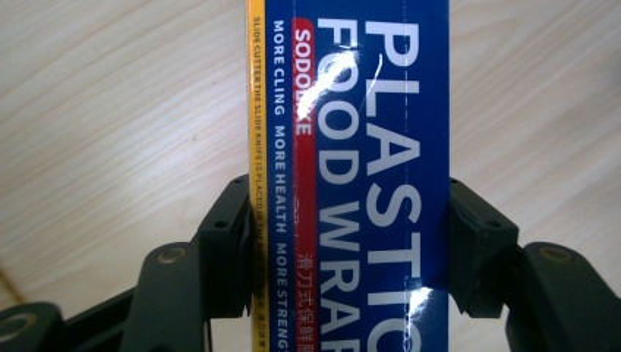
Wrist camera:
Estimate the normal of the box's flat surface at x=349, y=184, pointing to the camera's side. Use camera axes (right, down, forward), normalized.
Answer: [0.06, 0.04, -1.00]
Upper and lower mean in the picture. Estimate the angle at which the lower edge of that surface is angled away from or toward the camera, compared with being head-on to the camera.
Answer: away from the camera by 4°
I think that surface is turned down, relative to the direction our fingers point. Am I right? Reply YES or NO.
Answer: NO
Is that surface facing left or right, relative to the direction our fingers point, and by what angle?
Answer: right by 4°
